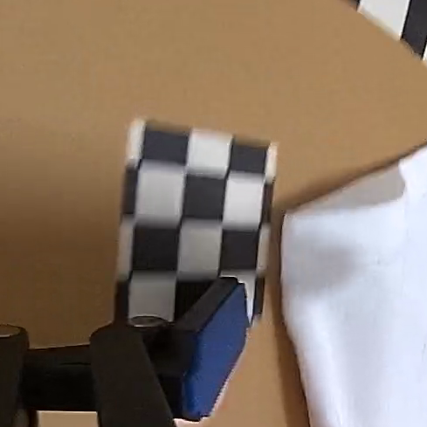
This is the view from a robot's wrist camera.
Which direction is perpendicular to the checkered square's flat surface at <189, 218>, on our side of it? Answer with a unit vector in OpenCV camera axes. (0.65, 0.12, -0.75)
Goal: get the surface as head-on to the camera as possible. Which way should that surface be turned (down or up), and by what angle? turn it 9 deg up
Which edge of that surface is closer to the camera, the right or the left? left
